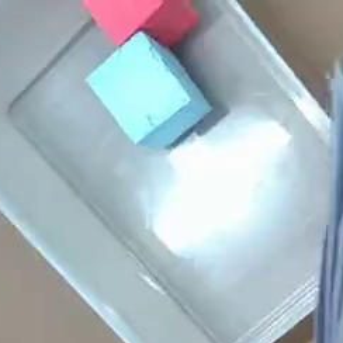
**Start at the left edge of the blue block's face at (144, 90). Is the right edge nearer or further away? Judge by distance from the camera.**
nearer

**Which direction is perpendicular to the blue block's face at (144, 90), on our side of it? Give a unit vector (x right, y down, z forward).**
x=-0.34, y=-0.01, z=-0.94

